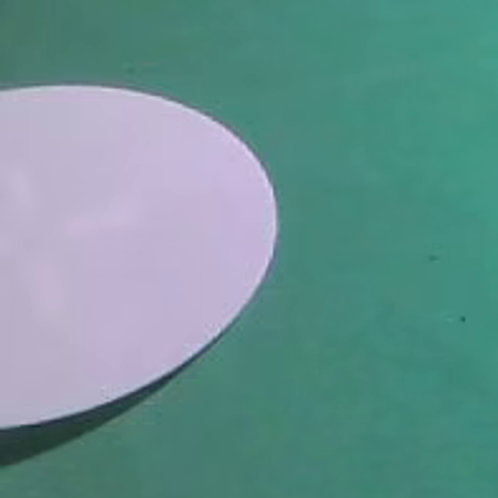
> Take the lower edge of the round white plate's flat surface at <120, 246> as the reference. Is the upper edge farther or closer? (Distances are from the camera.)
farther
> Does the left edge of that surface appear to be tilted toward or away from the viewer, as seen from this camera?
away from the viewer
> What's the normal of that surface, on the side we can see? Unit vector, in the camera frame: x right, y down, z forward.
x=-0.15, y=-0.64, z=-0.75
